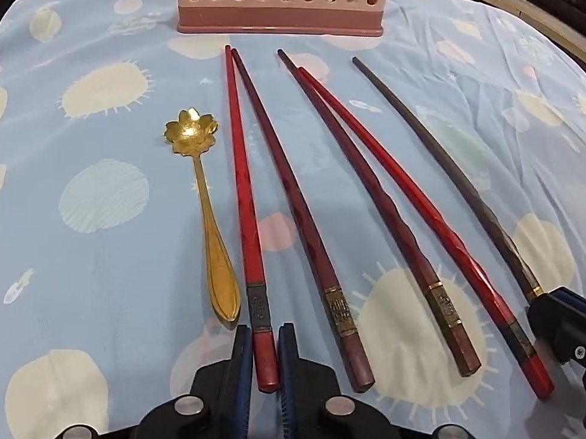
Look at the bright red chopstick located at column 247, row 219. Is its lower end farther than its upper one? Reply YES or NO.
NO
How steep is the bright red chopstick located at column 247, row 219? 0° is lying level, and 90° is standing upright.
0°.
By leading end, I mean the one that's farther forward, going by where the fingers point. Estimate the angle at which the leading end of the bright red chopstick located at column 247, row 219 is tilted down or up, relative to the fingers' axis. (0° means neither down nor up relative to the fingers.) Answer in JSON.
{"direction": "up", "degrees": 41}
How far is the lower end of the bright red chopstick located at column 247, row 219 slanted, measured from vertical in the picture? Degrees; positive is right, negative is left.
7
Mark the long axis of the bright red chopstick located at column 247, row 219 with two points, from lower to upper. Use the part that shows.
column 270, row 392 and column 227, row 45
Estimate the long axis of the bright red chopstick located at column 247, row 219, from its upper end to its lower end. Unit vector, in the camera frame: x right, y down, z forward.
(0.17, 0.79, -0.59)
